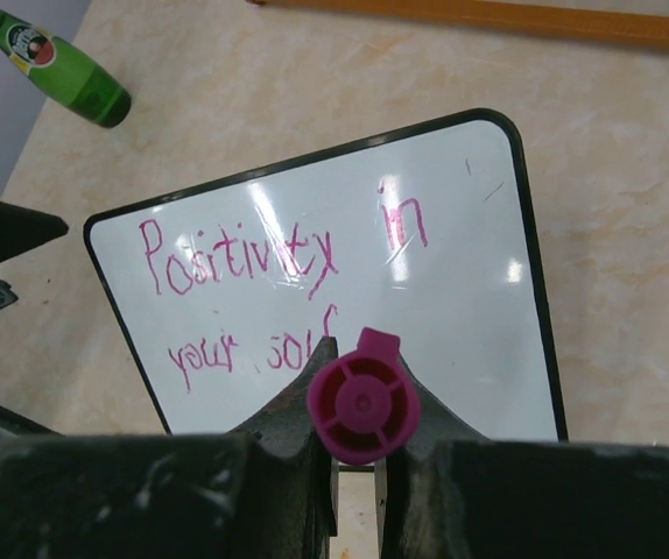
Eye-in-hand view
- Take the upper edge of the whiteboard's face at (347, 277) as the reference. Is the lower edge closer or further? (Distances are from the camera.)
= Further
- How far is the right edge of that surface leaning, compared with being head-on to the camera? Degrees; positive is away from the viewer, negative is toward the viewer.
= -22
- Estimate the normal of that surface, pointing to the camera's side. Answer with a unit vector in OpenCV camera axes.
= x=-0.38, y=0.33, z=-0.87
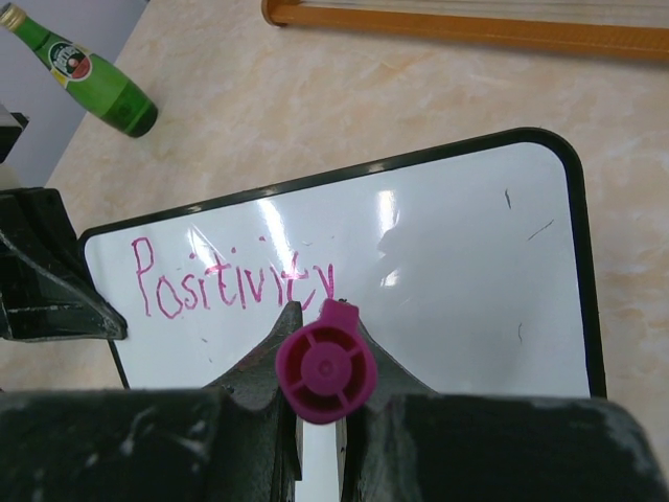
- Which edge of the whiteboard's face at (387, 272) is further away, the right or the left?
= Left
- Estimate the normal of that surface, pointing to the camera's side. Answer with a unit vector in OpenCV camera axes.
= x=-0.40, y=0.25, z=-0.88
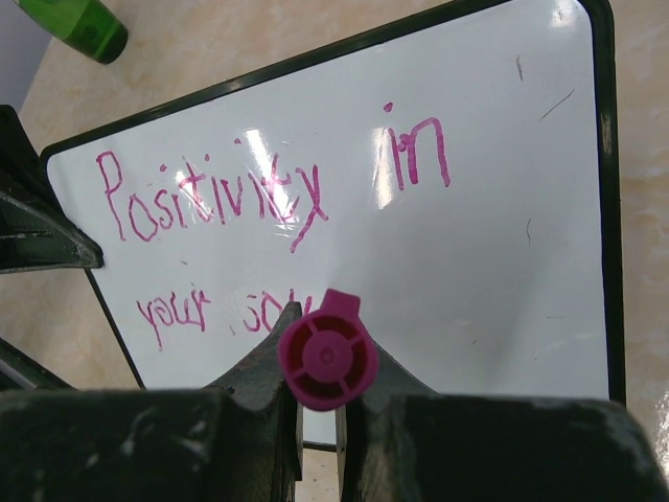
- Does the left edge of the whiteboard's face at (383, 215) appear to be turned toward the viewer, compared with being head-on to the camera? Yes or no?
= No
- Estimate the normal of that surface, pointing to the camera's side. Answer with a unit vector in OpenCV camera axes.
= x=-0.39, y=0.37, z=-0.84
